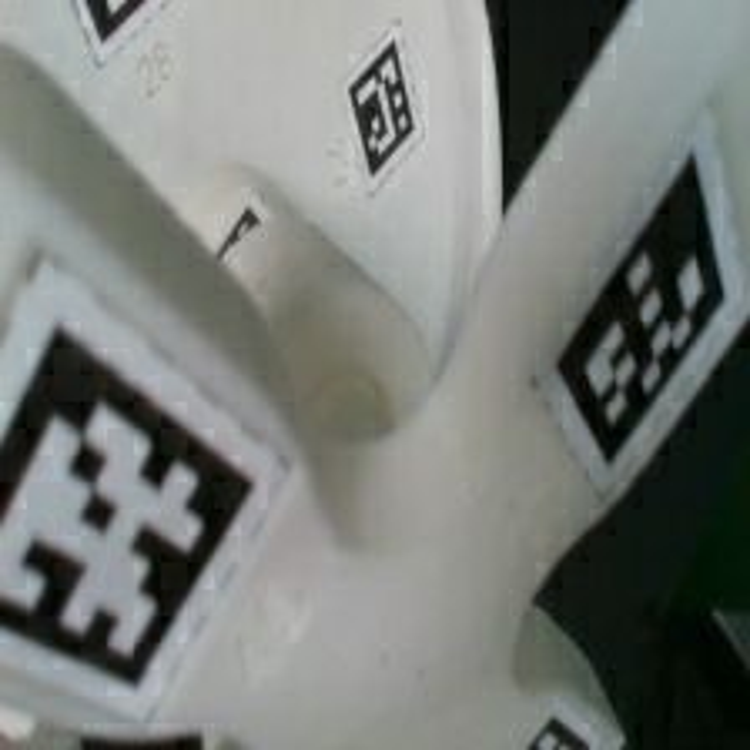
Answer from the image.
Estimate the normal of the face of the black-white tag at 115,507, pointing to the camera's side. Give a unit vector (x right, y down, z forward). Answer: [0.34, 0.60, -0.72]
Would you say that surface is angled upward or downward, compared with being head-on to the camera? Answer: down
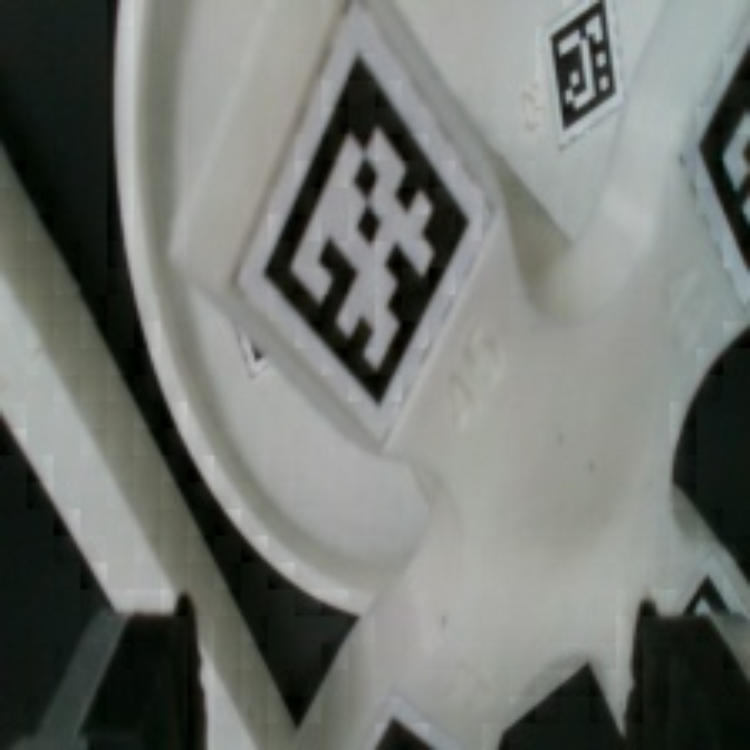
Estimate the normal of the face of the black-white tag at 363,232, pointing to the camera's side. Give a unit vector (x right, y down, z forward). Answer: [0.22, 0.46, -0.86]
